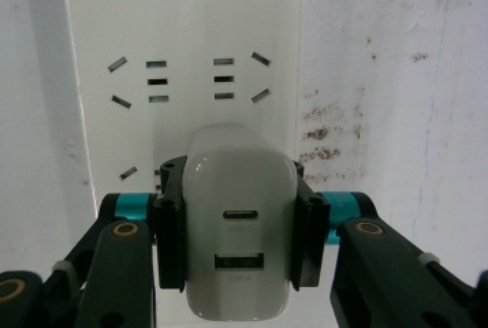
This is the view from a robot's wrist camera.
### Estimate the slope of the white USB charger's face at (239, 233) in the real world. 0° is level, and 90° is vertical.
3 degrees

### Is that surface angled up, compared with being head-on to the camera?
no

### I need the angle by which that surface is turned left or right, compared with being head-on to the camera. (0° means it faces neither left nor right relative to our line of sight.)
right by 9 degrees

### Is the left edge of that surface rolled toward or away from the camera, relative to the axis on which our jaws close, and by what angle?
0 degrees

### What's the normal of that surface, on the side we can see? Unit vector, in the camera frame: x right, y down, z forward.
(0.15, 0.25, -0.96)

